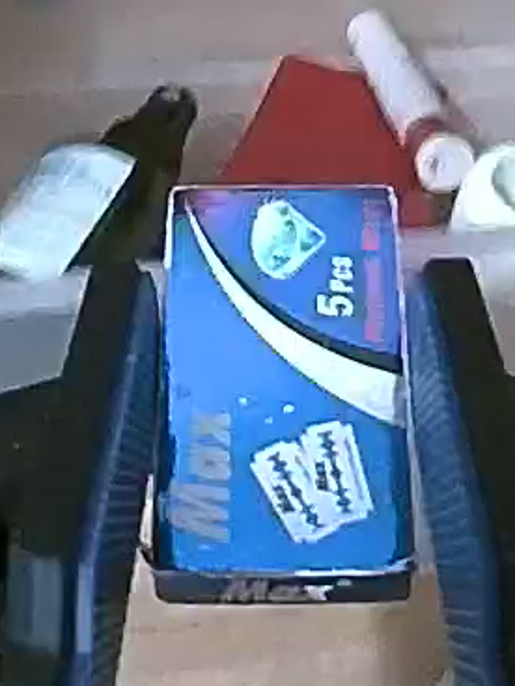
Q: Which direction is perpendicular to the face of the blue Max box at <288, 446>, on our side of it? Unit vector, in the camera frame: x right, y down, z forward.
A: (-0.16, -0.44, -0.88)
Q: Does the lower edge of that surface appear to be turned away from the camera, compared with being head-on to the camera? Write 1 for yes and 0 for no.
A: 0
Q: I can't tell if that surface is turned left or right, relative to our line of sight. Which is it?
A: Left.
